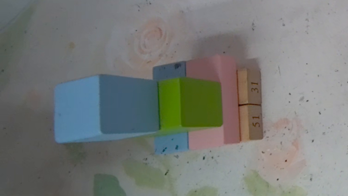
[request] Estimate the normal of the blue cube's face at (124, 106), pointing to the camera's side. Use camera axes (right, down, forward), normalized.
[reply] [0.64, -0.16, -0.75]
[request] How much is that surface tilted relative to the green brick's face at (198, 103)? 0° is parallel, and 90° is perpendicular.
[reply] 1°
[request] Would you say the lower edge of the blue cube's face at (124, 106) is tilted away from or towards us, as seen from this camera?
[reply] towards
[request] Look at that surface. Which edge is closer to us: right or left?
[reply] left
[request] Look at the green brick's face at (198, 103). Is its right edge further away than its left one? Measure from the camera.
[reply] yes
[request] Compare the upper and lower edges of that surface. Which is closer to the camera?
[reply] lower
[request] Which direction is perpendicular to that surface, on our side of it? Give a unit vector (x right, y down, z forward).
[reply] [0.65, -0.14, -0.75]
